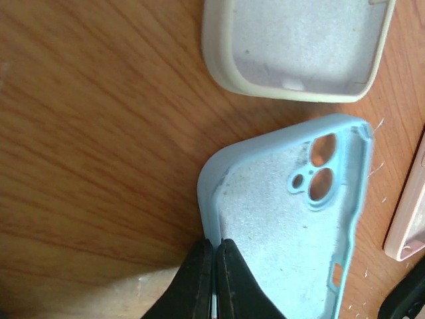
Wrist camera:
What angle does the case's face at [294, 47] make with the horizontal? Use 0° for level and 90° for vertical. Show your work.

Normal (right, down, forward): [0.52, 0.24, -0.82]
Up: [0.55, 0.30, -0.78]
Result: 4 degrees.

